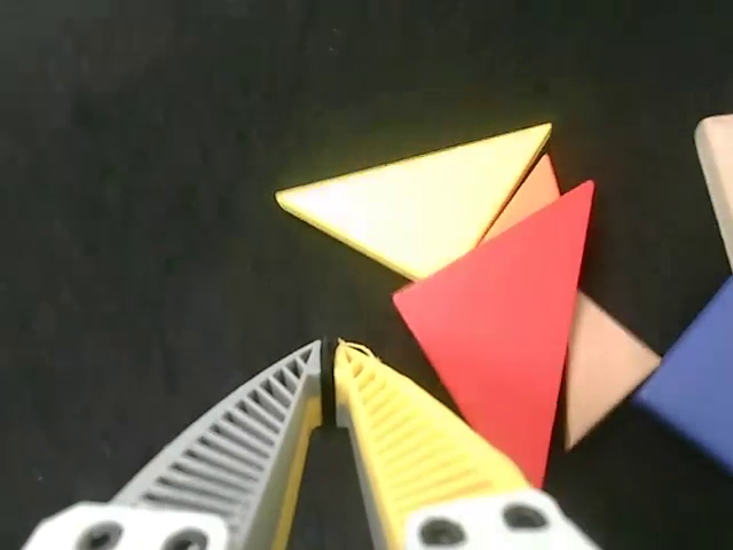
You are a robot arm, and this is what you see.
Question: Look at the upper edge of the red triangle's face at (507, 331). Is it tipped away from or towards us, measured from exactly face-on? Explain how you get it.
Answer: Normal (right, down, forward): x=-0.16, y=-0.32, z=-0.93
Result: away from us

